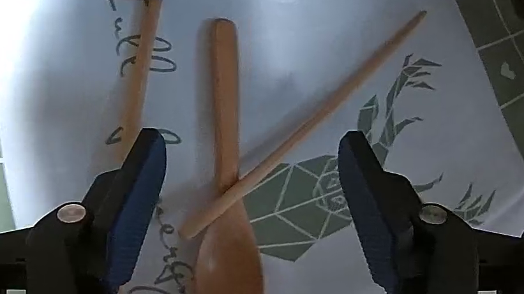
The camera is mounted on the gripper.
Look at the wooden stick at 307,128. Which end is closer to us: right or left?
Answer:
The left end
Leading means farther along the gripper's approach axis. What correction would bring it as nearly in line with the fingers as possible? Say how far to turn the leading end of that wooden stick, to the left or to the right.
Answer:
Turn it 49° to the left
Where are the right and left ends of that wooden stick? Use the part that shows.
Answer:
423,10 and 182,236
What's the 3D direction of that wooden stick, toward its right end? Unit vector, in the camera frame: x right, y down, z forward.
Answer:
(0.69, -0.61, 0.38)
